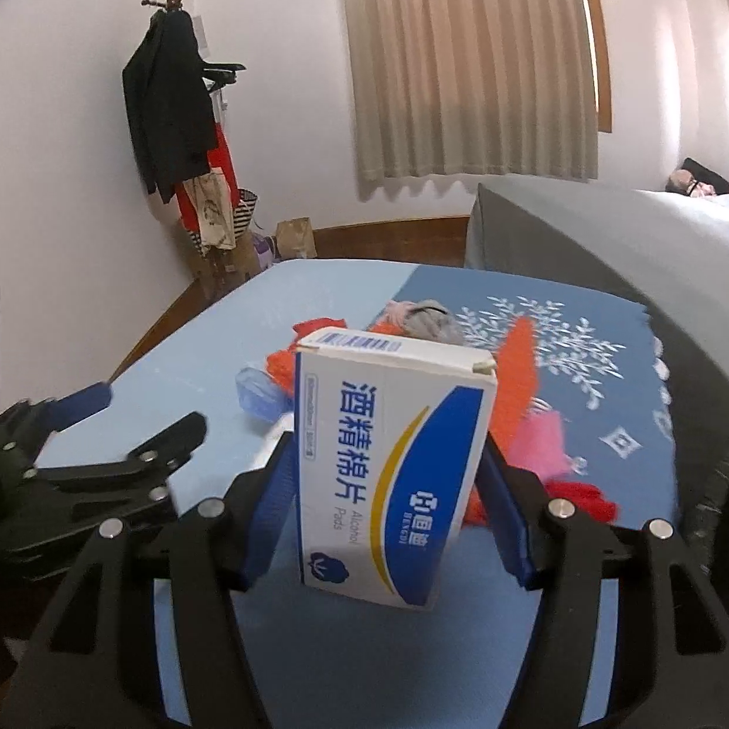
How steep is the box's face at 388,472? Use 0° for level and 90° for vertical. 67°
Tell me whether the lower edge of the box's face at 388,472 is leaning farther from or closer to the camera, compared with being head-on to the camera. farther
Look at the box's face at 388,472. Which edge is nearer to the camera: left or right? right
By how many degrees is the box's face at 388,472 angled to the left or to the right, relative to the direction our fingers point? left by 9°
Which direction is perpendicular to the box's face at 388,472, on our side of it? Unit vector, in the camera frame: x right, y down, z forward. [-0.22, 0.26, -0.94]
